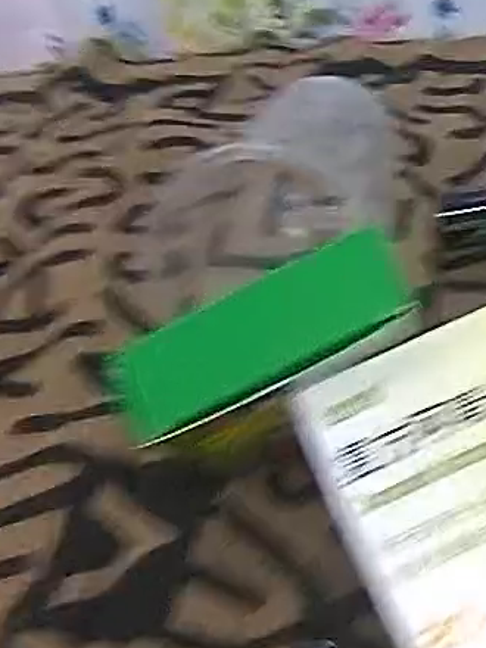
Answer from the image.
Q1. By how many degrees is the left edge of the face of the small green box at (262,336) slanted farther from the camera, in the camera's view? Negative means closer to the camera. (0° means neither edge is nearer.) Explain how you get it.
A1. Normal (right, down, forward): (-0.34, -0.36, -0.87)
Result: 20

